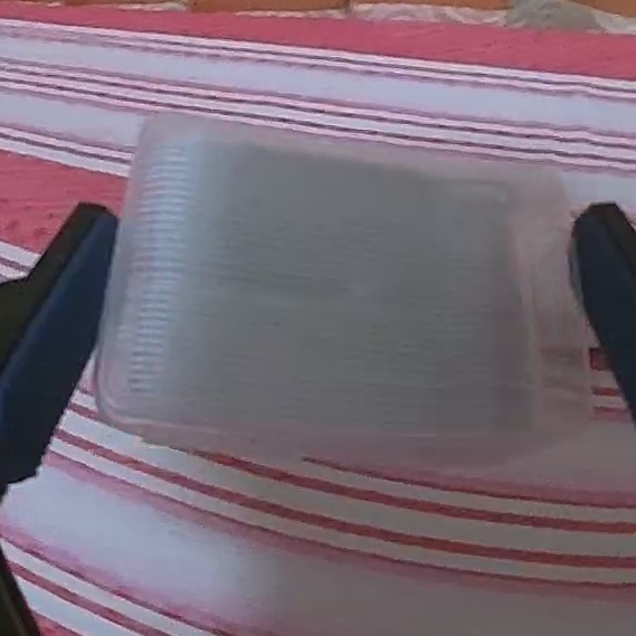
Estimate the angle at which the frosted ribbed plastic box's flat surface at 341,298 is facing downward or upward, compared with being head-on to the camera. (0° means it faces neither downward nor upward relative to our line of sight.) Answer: up by 19 degrees
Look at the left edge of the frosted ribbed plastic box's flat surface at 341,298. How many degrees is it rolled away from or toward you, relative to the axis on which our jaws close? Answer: toward by 5 degrees
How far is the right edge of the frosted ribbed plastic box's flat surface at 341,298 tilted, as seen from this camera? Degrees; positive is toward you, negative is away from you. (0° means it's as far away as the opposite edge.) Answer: -6
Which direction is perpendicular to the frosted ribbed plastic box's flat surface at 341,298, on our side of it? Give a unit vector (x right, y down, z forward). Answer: (0.07, -0.30, -0.95)
